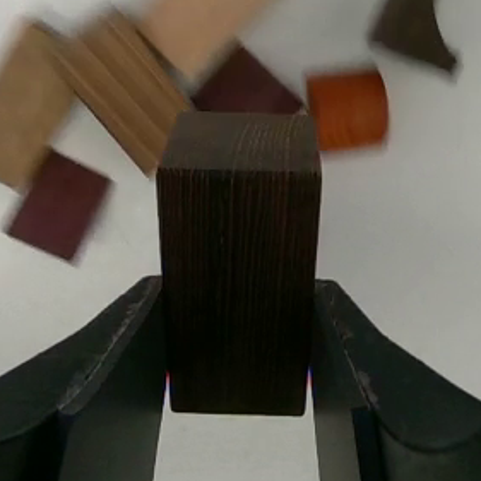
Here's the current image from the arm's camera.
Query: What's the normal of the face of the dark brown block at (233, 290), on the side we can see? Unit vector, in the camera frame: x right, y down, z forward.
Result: (-0.06, 0.50, -0.86)
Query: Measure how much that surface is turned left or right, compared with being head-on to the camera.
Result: 4° left.
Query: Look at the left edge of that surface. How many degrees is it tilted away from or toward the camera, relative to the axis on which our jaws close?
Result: 1° away from the camera.
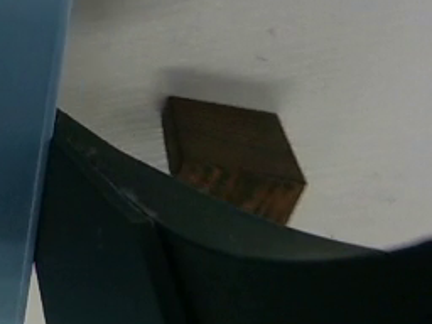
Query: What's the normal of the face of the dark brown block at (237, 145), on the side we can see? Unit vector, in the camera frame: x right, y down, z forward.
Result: (0.26, -0.70, -0.67)
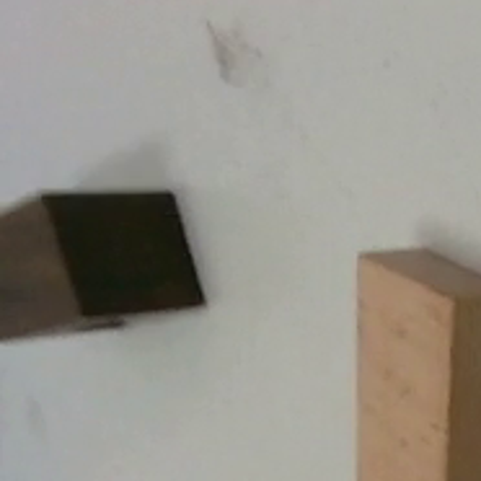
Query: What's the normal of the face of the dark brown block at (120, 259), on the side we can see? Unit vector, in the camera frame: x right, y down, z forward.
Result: (0.40, -0.18, -0.90)
